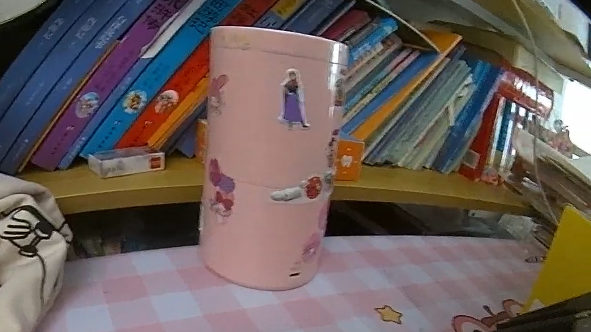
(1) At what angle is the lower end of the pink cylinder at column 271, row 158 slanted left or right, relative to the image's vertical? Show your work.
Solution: Ends: lower column 251, row 287; upper column 285, row 31
Result: 8° left
